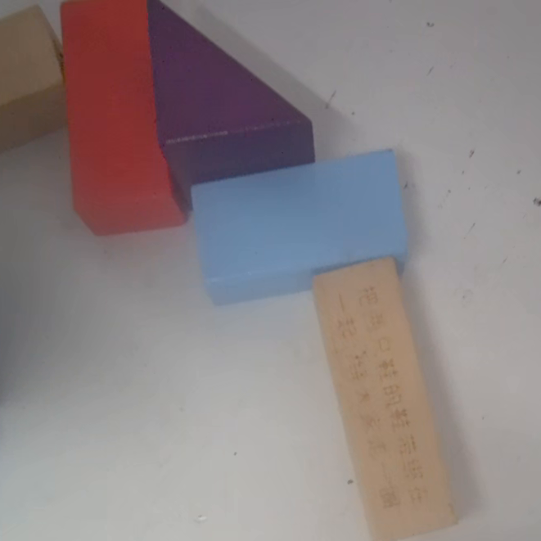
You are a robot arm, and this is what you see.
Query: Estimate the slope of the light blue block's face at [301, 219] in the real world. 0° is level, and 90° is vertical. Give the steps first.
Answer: Normal (right, down, forward): (0.02, -0.41, -0.91)
Up: (-0.05, -0.43, -0.90)
Result: 4°
